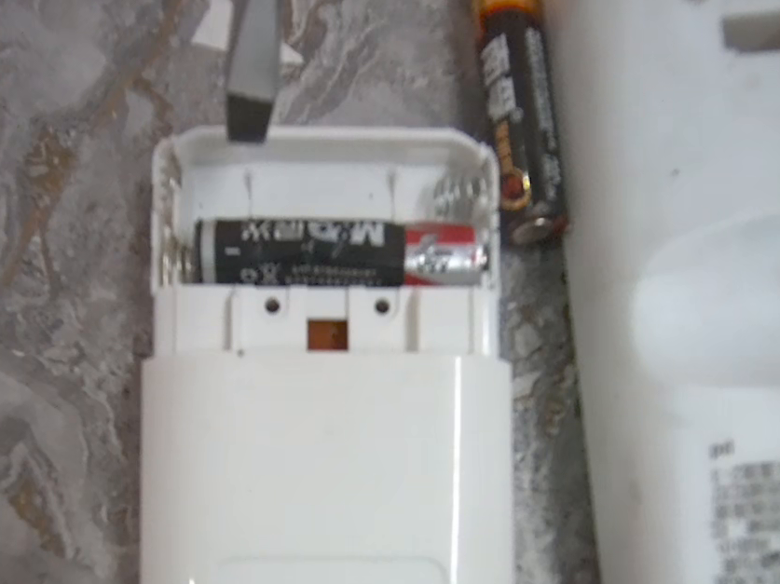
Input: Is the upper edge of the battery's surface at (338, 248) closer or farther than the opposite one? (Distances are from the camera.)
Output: farther
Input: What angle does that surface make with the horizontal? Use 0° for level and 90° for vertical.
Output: 3°
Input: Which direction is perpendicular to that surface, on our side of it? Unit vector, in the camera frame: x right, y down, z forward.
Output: [0.13, -0.41, -0.91]
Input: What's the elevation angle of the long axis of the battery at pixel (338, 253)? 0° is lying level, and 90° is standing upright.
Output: 2°
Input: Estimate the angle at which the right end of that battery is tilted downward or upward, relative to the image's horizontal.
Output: 0°
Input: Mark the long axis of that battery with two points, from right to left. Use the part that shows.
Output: (490, 254) and (187, 253)
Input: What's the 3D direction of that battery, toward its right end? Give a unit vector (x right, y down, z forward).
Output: [0.99, 0.01, 0.14]
